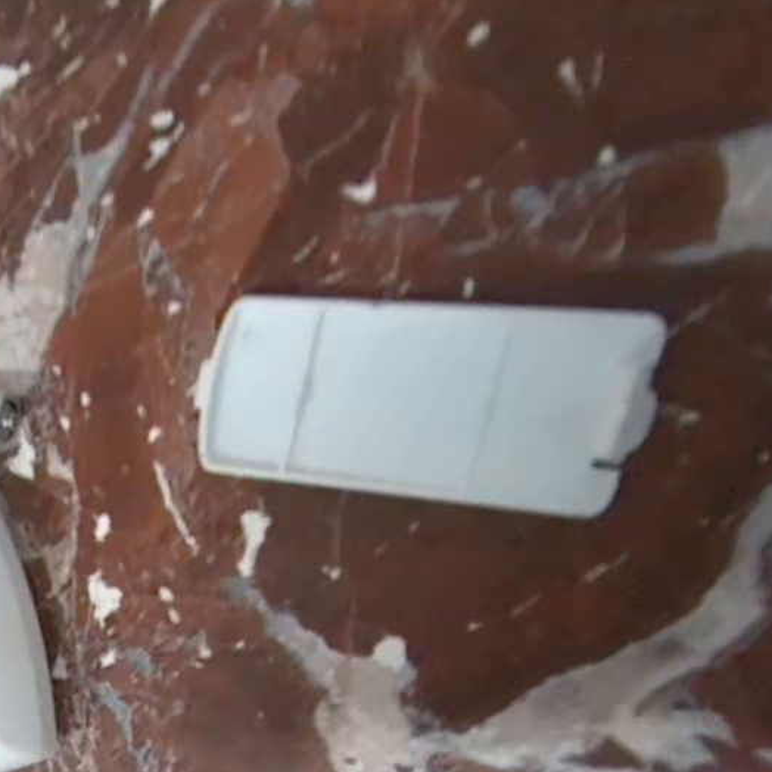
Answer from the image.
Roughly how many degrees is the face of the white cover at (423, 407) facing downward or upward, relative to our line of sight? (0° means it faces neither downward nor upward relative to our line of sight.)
5 degrees up.
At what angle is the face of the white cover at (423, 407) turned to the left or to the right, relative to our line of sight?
7 degrees left.
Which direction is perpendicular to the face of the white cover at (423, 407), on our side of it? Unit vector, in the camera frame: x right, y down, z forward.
[-0.15, -0.10, -0.98]
